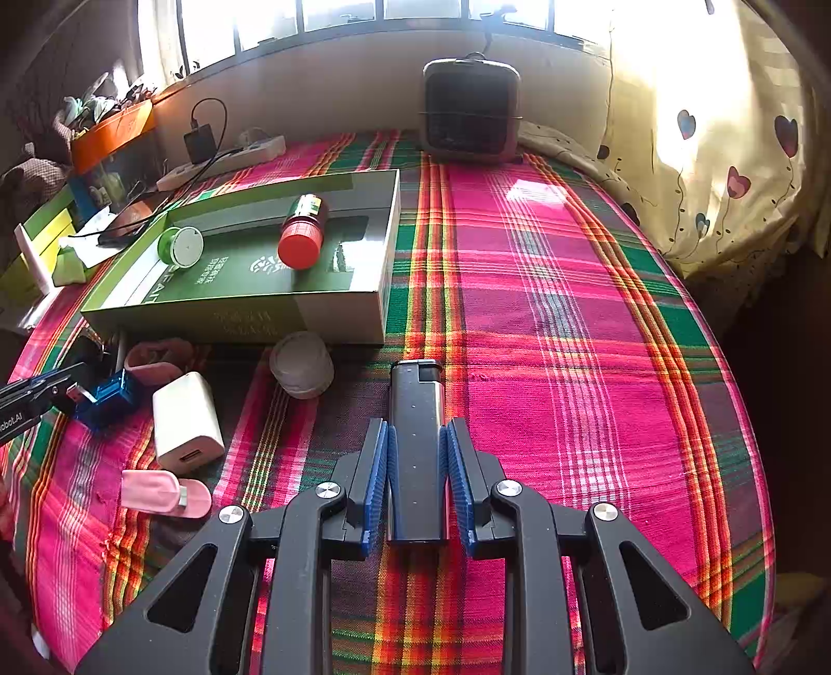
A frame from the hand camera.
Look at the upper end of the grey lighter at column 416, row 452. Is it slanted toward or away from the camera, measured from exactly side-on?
away from the camera
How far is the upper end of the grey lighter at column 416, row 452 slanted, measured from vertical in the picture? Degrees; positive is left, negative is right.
0
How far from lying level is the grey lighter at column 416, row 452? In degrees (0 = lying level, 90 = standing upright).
1°
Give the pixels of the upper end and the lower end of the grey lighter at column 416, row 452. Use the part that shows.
column 416, row 359 and column 417, row 544
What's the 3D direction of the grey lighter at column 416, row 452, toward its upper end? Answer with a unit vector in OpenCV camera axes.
x=0.00, y=-0.77, z=0.63
